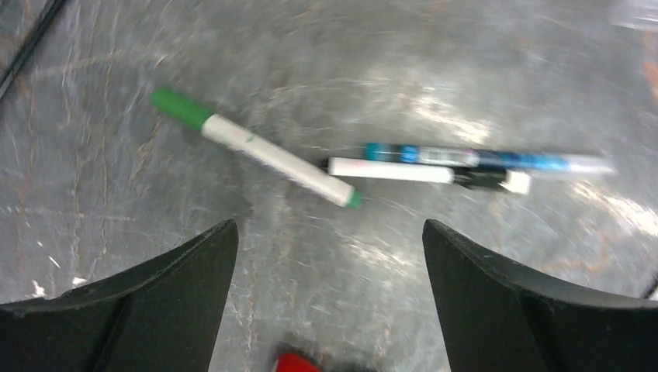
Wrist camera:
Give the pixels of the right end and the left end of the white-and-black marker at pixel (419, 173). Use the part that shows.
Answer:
(530, 183) and (321, 164)
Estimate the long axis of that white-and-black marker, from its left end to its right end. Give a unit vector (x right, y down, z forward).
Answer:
(1.00, 0.09, 0.03)
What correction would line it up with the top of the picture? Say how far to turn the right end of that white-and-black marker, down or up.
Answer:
turn it 5 degrees up
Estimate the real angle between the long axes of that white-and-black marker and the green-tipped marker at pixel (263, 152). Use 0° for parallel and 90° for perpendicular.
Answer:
24 degrees
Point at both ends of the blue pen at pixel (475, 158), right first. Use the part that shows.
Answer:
(616, 167) and (365, 151)
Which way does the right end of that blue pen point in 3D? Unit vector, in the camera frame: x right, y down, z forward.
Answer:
(1.00, 0.05, 0.04)
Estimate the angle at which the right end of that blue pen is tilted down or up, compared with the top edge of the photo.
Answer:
4 degrees down
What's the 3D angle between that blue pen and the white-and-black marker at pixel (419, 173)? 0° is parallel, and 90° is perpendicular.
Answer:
2 degrees
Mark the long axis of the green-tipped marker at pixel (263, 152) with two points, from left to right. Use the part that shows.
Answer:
(152, 92) and (360, 204)
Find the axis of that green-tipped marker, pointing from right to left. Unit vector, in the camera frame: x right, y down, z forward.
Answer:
(-0.87, -0.47, -0.13)
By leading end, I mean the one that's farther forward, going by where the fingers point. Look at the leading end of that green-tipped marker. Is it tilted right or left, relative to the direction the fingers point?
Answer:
left
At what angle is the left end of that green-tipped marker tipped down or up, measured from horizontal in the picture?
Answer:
28 degrees up
